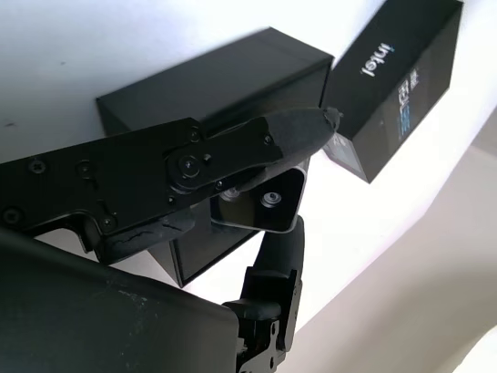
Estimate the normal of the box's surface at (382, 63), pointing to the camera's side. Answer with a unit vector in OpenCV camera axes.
(-0.22, -0.25, -0.94)
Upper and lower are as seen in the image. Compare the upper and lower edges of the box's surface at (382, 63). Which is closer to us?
lower
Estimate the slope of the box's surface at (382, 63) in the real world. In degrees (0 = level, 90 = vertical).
80 degrees
